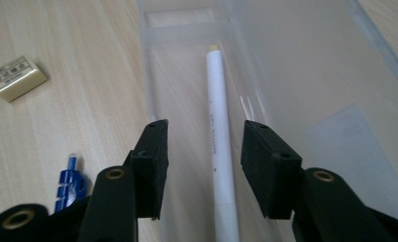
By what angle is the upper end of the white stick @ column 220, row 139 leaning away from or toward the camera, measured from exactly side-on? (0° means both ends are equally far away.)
23 deg away
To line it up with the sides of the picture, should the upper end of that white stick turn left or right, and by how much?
Turn it 4 deg right
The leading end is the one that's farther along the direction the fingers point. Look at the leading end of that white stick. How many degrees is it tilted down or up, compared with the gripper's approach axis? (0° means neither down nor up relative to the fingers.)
48 deg up
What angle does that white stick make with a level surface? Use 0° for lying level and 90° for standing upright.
0 deg
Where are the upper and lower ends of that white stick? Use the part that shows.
column 214, row 45 and column 226, row 241
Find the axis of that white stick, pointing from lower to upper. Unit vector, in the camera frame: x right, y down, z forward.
(-0.02, -0.91, 0.41)
